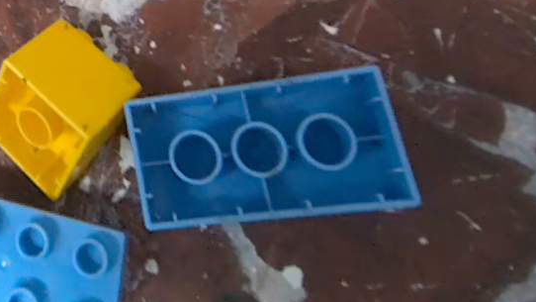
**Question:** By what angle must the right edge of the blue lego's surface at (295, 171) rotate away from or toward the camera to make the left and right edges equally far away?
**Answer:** Turn it toward the camera by 4 deg

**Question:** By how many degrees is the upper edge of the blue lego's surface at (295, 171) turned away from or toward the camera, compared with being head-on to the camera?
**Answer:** Away by 4 deg

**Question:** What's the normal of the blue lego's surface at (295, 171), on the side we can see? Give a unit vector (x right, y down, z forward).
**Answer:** x=0.05, y=-0.09, z=-0.99

